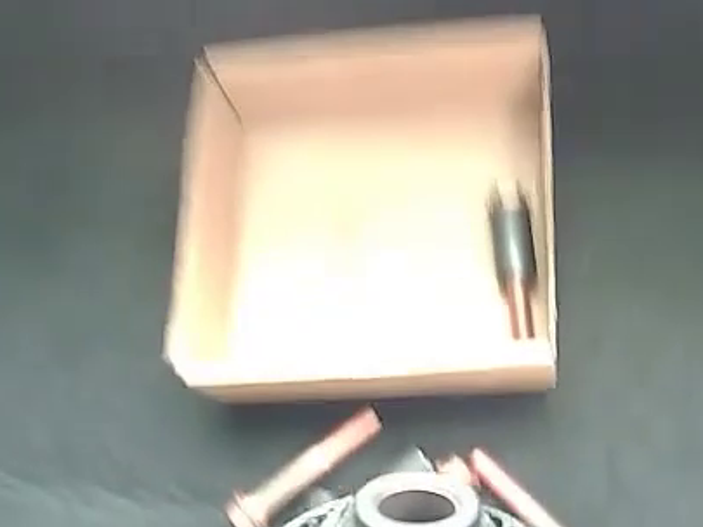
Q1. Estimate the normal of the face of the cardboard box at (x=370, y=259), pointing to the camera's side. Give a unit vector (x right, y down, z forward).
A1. (-0.25, -0.39, -0.88)

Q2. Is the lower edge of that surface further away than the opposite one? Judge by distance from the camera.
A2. No.

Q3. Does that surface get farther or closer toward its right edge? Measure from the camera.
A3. Closer.

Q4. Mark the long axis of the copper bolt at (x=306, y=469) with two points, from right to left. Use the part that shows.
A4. (x=376, y=415) and (x=233, y=526)

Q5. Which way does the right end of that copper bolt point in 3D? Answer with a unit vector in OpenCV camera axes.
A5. (0.80, -0.59, 0.12)

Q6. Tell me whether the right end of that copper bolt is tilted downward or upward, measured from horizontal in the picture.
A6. Up.

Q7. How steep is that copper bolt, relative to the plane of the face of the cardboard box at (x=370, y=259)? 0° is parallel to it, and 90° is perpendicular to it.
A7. 4 degrees.

